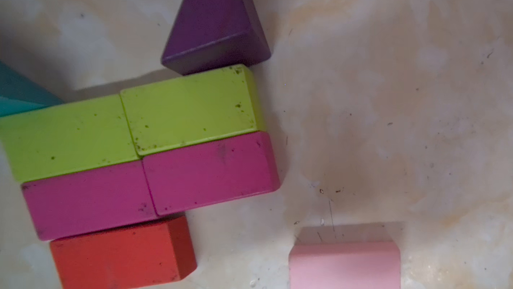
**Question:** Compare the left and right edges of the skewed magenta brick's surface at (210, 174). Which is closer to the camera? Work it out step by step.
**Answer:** Normal (right, down, forward): x=-0.32, y=-0.04, z=-0.95
Result: Right.

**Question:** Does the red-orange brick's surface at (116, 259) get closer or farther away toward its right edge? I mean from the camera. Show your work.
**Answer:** Normal (right, down, forward): x=-0.32, y=-0.04, z=-0.95
Result: Closer.

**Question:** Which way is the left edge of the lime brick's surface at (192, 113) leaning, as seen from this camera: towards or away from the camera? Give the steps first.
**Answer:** Normal (right, down, forward): x=-0.32, y=-0.05, z=-0.95
Result: Away.

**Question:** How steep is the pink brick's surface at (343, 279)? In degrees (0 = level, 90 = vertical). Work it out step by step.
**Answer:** Normal (right, down, forward): x=-0.31, y=-0.03, z=-0.95
Up: x=-0.31, y=-0.04, z=-0.95
Result: 1°.

